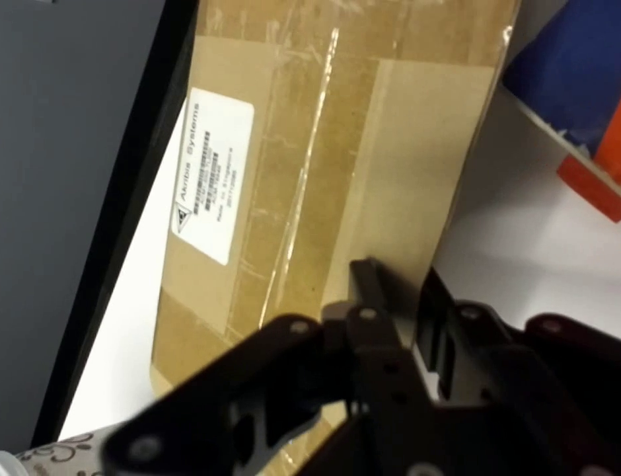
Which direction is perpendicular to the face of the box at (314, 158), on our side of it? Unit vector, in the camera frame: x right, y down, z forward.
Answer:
x=-0.66, y=0.09, z=-0.75
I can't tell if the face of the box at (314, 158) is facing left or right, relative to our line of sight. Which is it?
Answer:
left
